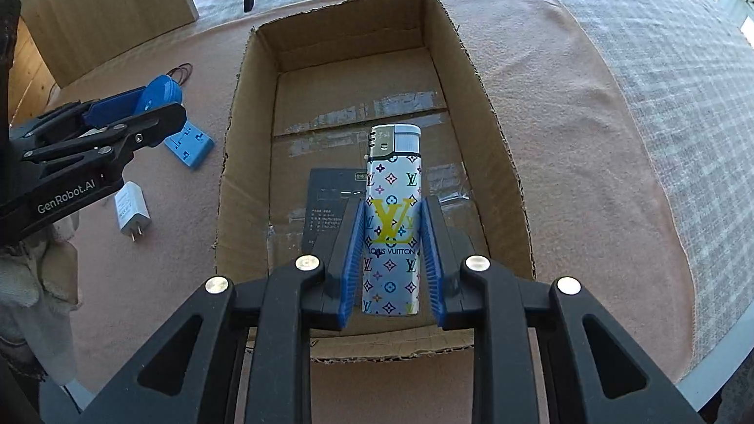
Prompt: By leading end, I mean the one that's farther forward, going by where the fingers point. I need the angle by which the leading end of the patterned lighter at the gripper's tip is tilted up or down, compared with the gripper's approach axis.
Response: Up by 53 deg.

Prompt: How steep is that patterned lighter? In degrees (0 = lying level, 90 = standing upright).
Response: 10 deg.

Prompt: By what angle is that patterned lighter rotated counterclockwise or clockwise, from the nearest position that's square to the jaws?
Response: Clockwise by 2 deg.

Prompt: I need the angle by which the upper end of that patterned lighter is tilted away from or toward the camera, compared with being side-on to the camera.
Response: Away by 5 deg.

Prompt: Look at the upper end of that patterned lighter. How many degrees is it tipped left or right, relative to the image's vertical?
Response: Right by 1 deg.

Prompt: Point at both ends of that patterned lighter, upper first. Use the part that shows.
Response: (396, 124) and (391, 315)

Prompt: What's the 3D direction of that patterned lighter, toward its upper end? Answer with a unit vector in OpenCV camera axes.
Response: x=0.04, y=-0.99, z=0.10

